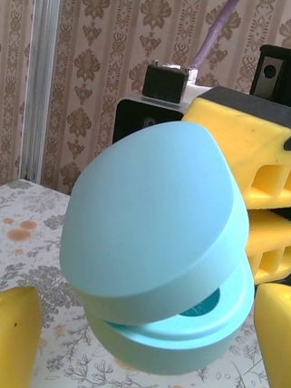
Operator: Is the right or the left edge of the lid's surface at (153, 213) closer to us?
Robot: the right edge
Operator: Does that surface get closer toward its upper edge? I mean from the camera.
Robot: nope
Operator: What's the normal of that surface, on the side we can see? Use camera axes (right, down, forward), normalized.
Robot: x=-0.40, y=-0.54, z=-0.74
